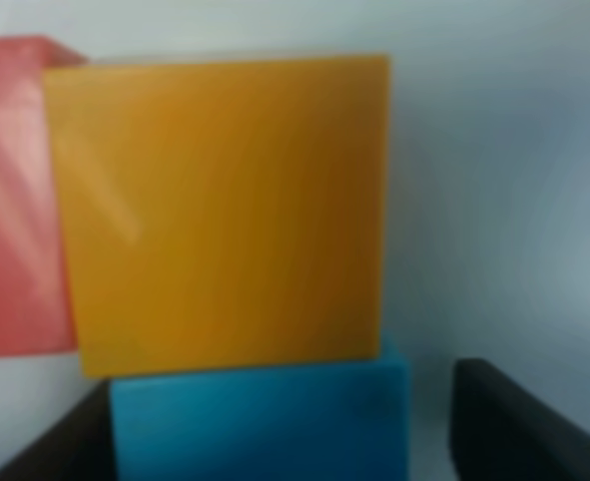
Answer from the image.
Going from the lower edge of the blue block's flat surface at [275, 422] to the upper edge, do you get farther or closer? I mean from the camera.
closer

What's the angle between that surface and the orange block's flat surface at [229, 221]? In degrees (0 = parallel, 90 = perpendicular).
1 deg

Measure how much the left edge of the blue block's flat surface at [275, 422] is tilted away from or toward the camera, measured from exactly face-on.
toward by 4 deg

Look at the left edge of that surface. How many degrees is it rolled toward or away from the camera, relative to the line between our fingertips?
toward by 3 deg

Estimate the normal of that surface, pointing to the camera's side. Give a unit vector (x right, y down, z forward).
[0.09, 0.16, -0.98]

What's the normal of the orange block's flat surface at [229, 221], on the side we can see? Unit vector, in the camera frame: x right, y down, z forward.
[0.11, 0.17, -0.98]

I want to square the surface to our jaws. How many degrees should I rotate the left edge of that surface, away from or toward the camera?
turn it away from the camera by 3 deg

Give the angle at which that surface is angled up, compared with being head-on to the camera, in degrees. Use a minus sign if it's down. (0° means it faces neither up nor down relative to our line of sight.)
-8

